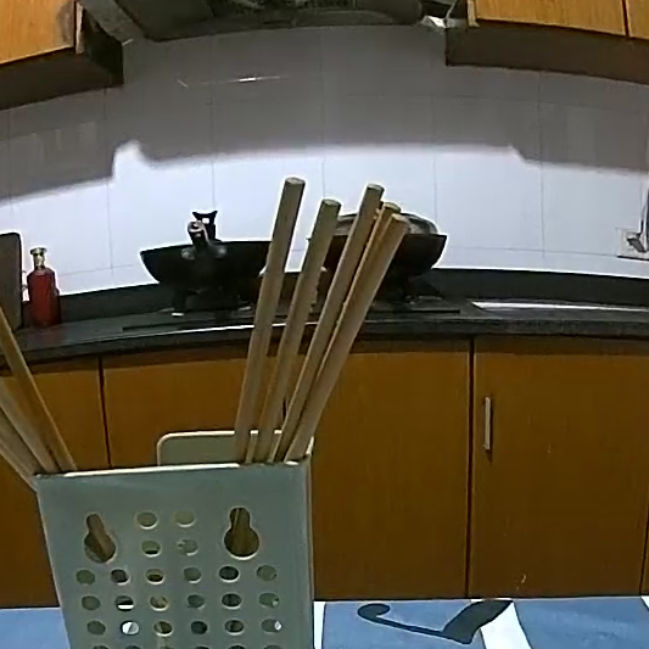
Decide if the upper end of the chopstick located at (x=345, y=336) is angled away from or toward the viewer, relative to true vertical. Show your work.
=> Ends: upper (x=400, y=211); lower (x=291, y=463)
Axis, lower to upper (right, down, forward): (0.34, -0.86, -0.39)
Up: (-0.03, -1.00, -0.05)
Result: Toward the viewer.
